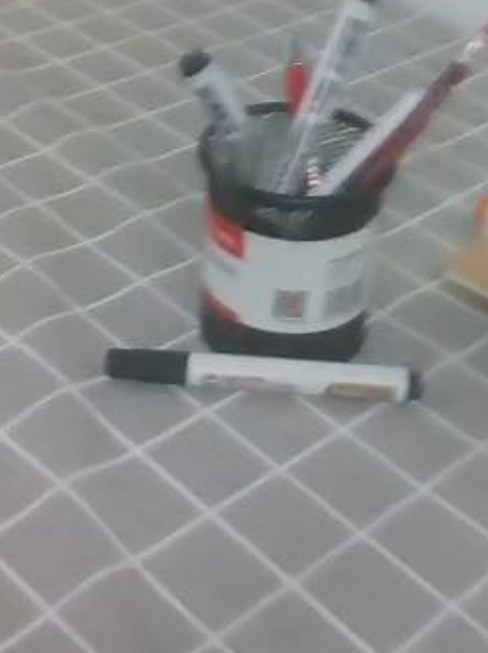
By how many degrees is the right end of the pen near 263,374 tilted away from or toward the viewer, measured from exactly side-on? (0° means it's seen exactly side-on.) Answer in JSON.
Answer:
{"direction": "toward", "degrees": 2}
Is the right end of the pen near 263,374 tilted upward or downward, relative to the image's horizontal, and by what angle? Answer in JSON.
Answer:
{"direction": "down", "degrees": 4}
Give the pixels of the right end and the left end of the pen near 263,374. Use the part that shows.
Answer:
422,385 and 104,363
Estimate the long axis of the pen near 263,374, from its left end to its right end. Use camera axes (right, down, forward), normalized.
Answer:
x=1.00, y=0.07, z=-0.05
